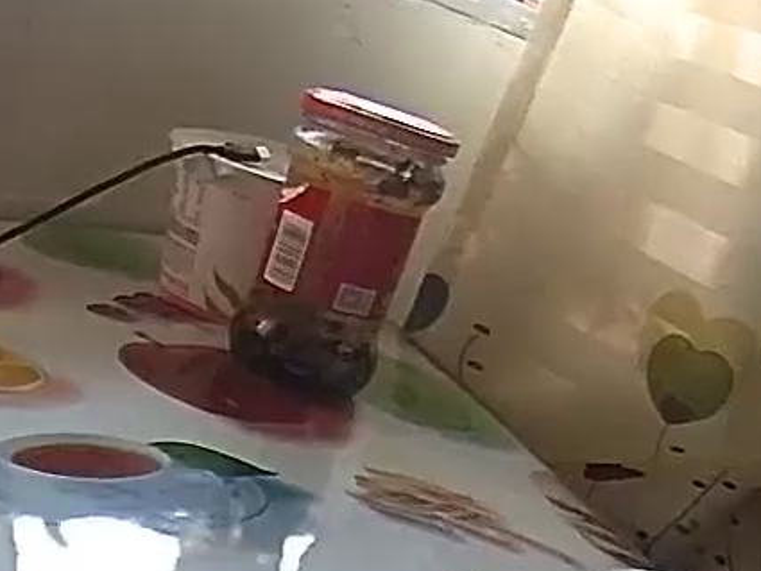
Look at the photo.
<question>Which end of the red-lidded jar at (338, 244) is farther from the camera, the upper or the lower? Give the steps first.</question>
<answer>Ends: lower (294, 387); upper (381, 103)
Axis, upper to lower (right, down, forward): [-0.31, 0.93, 0.21]
Result: The lower end.</answer>
